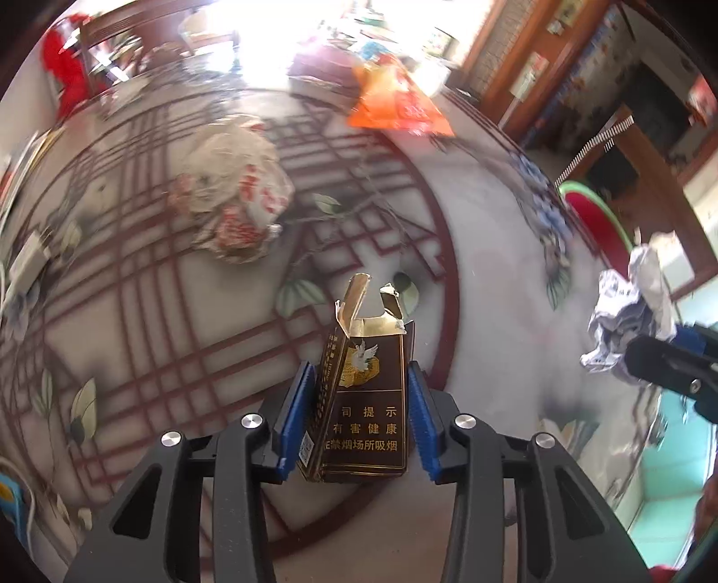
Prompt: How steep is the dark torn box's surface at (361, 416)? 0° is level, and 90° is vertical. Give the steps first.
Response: Normal (right, down, forward): [-0.09, -0.33, -0.94]
Up: [0.21, -0.43, -0.88]
Result: 19°.

